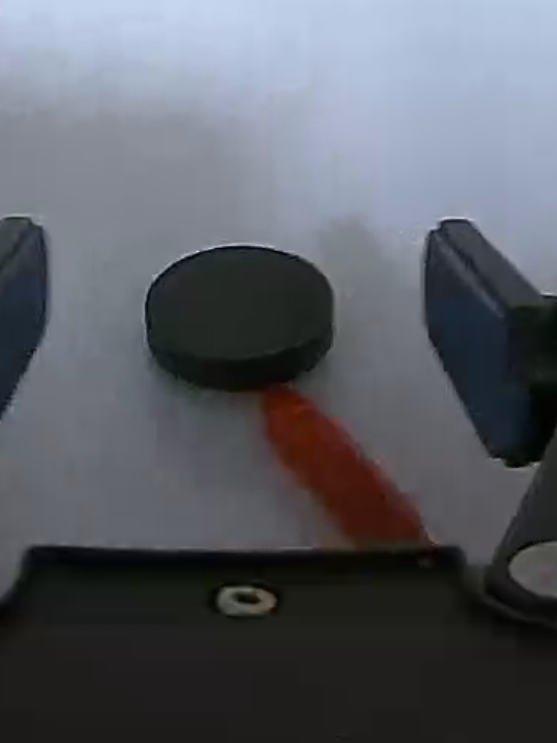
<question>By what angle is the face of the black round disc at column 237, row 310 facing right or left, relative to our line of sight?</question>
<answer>right by 3 degrees</answer>
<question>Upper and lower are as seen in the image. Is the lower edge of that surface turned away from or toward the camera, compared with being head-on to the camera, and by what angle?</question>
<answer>toward the camera by 39 degrees</answer>
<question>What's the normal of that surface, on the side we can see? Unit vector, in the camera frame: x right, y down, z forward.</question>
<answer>[0.06, -0.59, -0.81]</answer>
